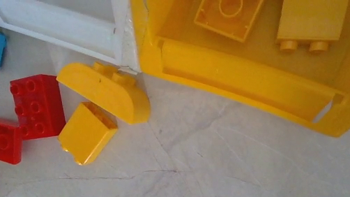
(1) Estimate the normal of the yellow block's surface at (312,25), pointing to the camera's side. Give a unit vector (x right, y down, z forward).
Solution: x=-0.25, y=0.03, z=-0.97
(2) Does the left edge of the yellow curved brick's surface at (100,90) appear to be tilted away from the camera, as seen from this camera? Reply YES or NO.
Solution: YES
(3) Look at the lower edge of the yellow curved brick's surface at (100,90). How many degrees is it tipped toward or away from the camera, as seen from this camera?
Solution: 0 degrees
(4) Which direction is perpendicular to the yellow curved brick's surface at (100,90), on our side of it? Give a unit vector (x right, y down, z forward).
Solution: x=-0.27, y=0.01, z=-0.96
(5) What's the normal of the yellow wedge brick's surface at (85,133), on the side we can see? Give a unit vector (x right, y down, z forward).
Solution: x=-0.26, y=-0.02, z=-0.97
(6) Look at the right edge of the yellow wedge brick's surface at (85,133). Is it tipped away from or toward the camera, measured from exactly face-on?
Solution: Toward the camera
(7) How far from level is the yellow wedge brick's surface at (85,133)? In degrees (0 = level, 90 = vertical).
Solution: 0 degrees
